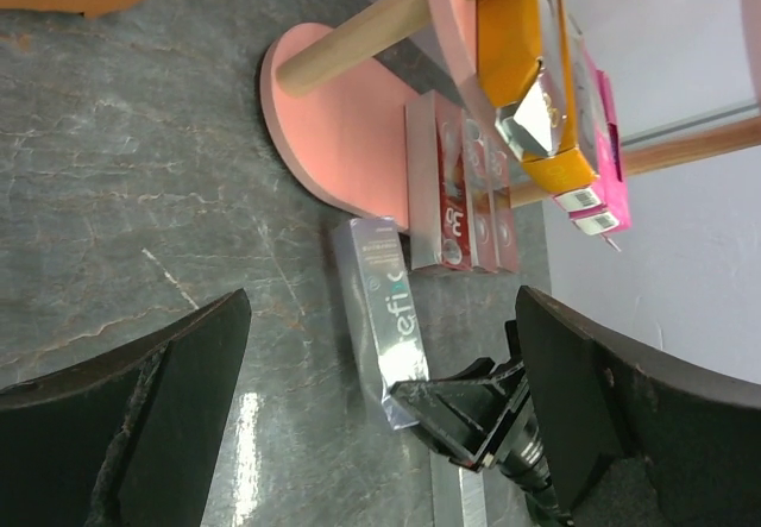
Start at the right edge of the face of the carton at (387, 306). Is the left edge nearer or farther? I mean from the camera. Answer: nearer
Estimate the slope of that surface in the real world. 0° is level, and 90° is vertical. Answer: 17 degrees
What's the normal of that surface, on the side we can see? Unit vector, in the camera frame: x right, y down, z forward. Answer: (0.54, -0.18, -0.82)
